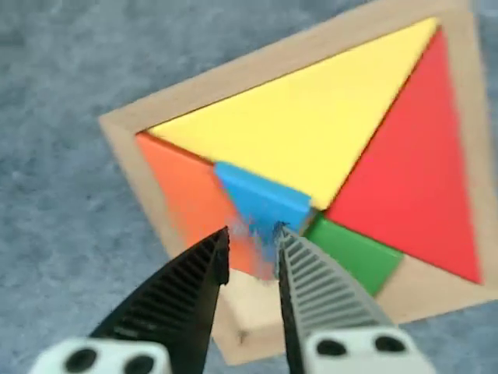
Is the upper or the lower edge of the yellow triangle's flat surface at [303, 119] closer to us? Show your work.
Normal (right, down, forward): (-0.03, 0.39, -0.92)
Result: Upper.
